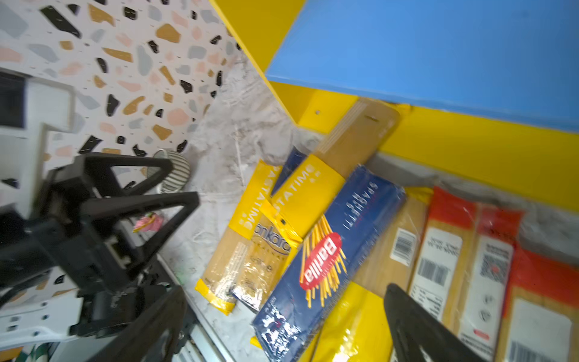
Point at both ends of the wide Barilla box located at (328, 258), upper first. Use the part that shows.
(382, 176) and (266, 355)
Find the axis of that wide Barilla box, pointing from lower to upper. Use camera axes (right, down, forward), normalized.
x=0.58, y=-0.82, z=0.03
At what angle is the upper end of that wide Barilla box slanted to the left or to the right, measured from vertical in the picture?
33° right
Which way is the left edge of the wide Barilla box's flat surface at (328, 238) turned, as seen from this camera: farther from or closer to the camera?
farther
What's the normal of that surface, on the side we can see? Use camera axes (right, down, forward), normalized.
x=-0.41, y=-0.32, z=-0.86
